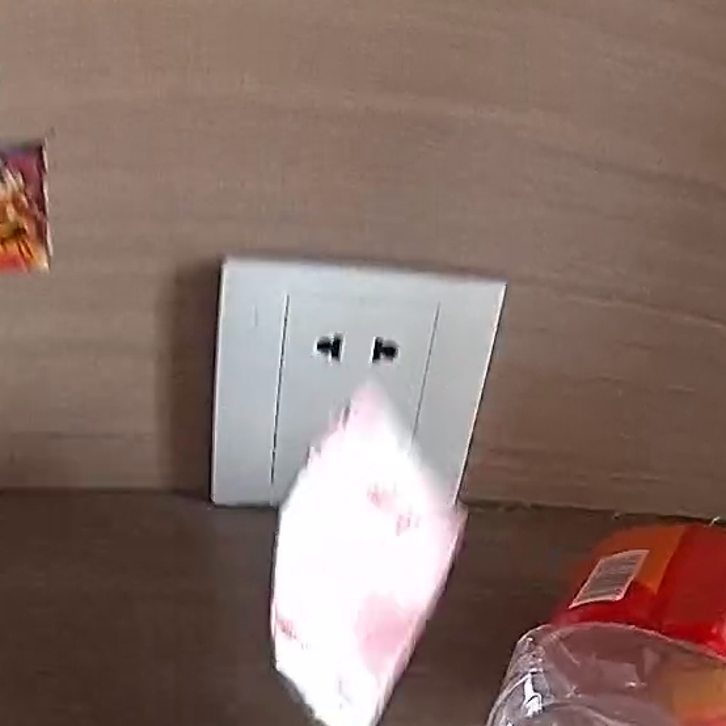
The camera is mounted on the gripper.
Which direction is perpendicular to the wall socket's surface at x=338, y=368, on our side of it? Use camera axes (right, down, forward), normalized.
(0.10, 0.39, -0.92)
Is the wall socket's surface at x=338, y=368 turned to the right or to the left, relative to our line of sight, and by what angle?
5° right
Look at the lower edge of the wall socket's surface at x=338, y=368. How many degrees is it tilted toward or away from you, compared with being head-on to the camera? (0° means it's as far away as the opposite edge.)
23° away
